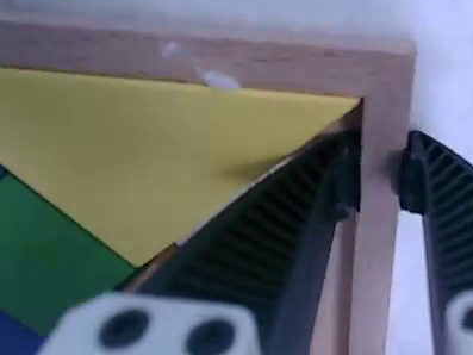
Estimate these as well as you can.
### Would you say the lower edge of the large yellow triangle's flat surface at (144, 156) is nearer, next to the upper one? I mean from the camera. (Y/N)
N

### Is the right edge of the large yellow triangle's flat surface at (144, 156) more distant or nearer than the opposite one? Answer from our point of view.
nearer

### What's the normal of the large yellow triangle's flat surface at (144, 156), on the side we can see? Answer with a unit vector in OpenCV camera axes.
[-0.19, 0.65, -0.74]

